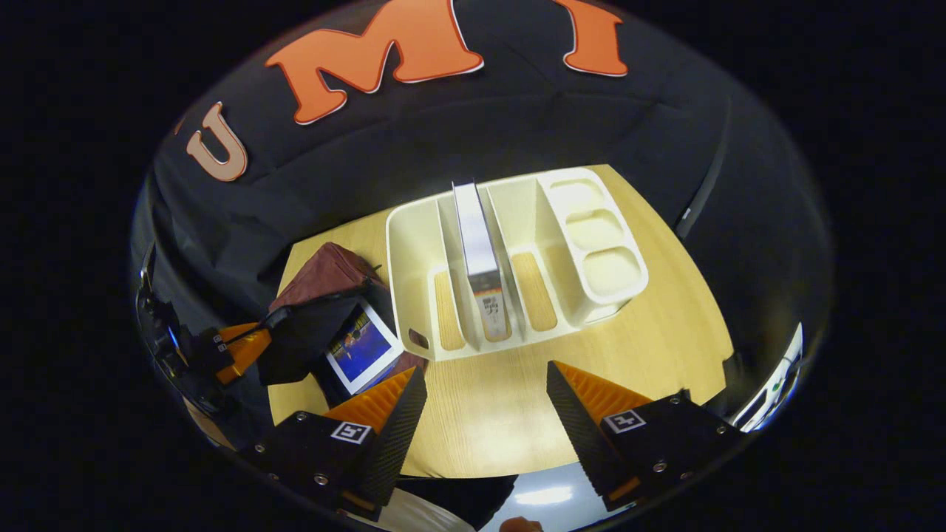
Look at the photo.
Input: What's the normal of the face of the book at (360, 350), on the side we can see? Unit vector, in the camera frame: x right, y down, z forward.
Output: x=-0.19, y=-0.47, z=-0.86
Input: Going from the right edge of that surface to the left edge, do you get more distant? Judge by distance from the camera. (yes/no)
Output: Yes.
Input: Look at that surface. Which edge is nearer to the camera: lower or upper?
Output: The lower edge.
